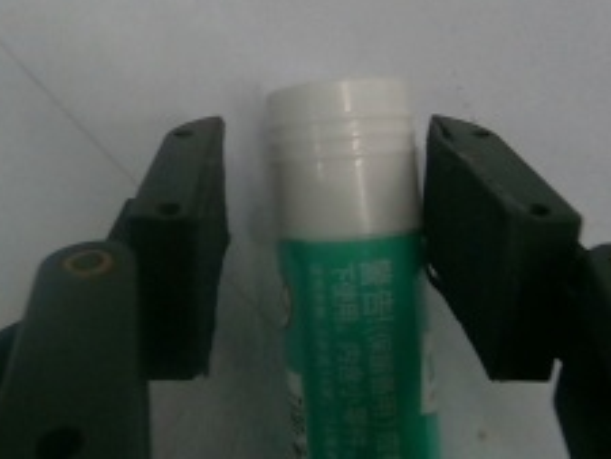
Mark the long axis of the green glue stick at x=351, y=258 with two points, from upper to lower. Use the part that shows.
x=342, y=80 and x=360, y=458

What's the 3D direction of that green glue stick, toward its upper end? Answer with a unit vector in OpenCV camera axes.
(-0.03, -1.00, -0.04)

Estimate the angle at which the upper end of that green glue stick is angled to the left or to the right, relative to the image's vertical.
Left by 3 deg

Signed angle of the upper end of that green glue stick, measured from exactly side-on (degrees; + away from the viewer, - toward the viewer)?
-6

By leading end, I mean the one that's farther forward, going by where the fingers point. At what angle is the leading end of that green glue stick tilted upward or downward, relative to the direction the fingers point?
Up by 65 deg

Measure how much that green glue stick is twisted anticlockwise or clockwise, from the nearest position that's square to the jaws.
Anticlockwise by 2 deg

